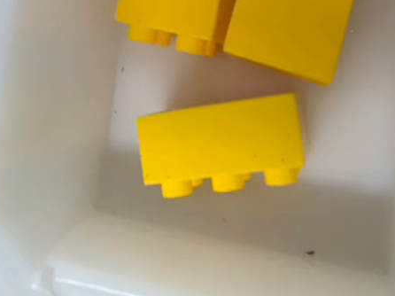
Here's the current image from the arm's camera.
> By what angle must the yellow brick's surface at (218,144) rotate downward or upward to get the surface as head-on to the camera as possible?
turn it up by 6 degrees
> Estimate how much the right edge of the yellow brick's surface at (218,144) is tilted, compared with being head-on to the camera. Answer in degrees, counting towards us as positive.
11
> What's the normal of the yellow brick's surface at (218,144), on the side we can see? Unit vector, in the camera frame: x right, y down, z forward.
x=-0.22, y=0.11, z=-0.97
